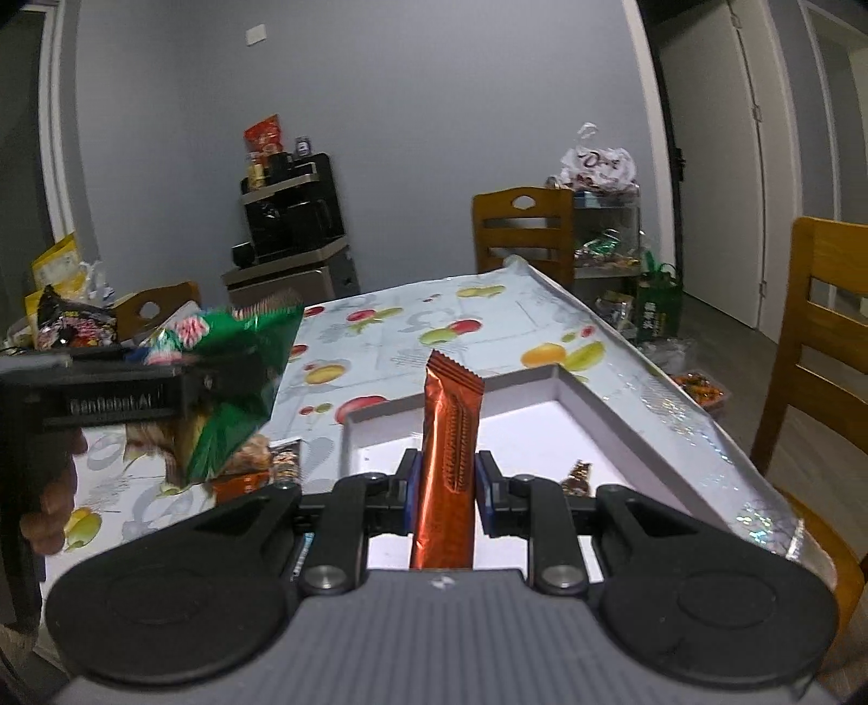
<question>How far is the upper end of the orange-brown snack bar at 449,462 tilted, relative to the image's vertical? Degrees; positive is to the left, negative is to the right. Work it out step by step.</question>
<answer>Ends: upper 456,351; lower 440,571
Result: -4</answer>
